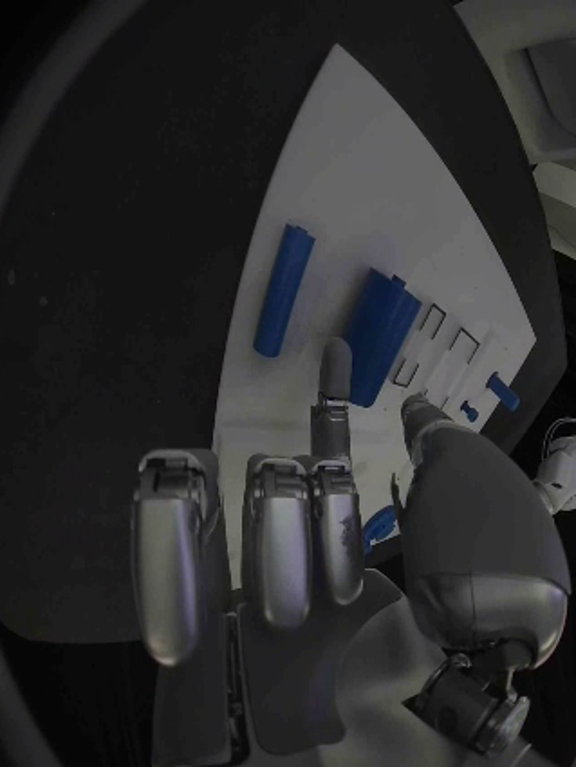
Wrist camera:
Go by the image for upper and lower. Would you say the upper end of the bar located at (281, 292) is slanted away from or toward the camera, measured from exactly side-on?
toward the camera

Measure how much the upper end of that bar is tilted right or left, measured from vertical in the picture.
right by 17 deg

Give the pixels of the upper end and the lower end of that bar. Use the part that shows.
(301, 228) and (263, 356)

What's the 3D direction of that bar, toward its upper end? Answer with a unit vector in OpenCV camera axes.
(0.30, -0.83, -0.47)

